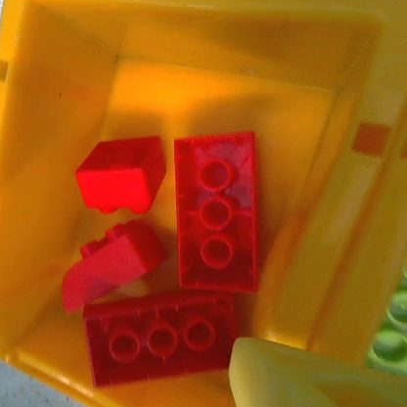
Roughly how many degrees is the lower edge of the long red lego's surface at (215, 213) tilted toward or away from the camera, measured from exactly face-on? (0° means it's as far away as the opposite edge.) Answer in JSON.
{"direction": "away", "degrees": 5}
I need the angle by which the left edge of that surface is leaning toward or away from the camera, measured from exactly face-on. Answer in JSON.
{"direction": "away", "degrees": 8}
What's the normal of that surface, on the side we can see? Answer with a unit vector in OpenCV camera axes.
(-0.17, 0.06, -0.98)
